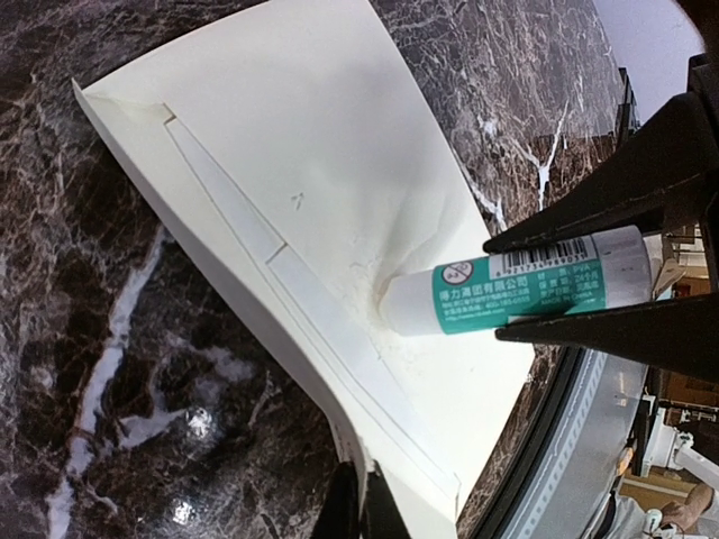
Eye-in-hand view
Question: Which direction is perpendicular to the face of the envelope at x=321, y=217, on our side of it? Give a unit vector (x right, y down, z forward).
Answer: (0.64, 0.03, -0.77)

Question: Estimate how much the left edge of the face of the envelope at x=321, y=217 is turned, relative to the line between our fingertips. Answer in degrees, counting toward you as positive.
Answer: 39

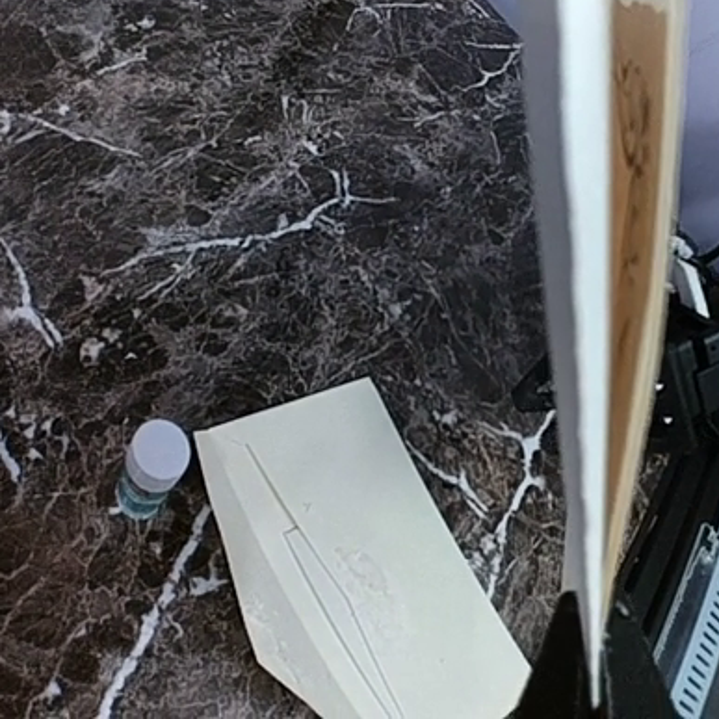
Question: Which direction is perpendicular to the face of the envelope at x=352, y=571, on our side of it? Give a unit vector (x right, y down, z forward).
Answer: (0.42, -0.40, -0.82)

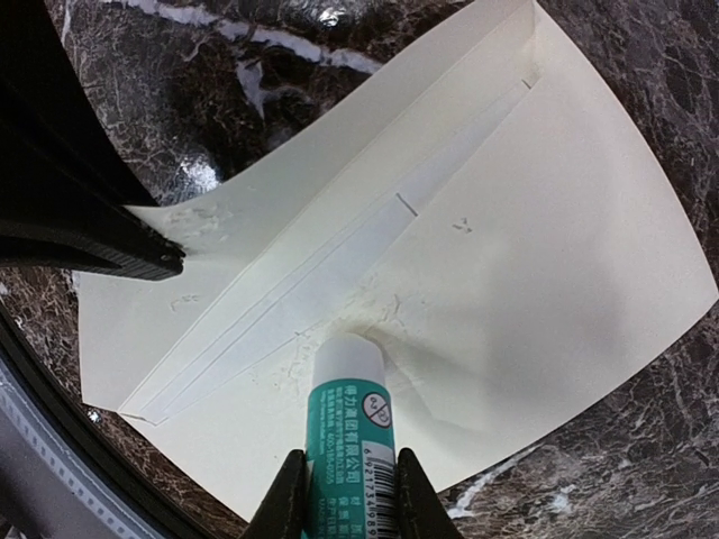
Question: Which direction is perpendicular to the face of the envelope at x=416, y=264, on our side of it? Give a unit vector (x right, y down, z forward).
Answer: (-0.19, 0.29, -0.94)

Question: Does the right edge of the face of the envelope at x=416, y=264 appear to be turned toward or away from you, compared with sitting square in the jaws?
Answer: Toward

